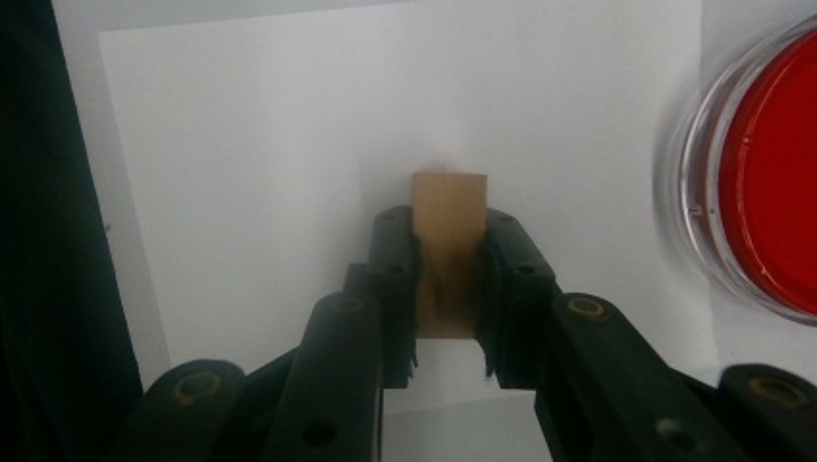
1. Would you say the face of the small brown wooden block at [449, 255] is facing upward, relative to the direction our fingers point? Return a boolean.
True
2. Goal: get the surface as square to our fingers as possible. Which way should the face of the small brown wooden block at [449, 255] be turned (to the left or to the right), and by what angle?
Turn it left by 1 degree
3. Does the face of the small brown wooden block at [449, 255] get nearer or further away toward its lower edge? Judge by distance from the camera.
Further away
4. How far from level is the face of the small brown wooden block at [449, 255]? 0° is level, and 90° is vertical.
3 degrees
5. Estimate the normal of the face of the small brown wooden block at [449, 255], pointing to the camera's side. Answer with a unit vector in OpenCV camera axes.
x=0.03, y=0.16, z=-0.99
